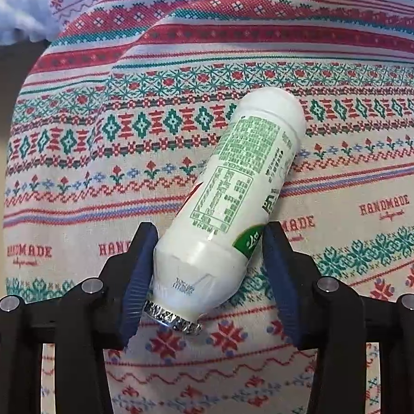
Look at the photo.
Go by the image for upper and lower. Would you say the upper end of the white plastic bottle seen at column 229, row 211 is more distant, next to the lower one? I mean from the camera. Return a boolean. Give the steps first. Ends: upper column 286, row 91; lower column 168, row 327
Axis, lower to upper (right, down, forward): (0.45, -0.85, 0.28)
Result: True
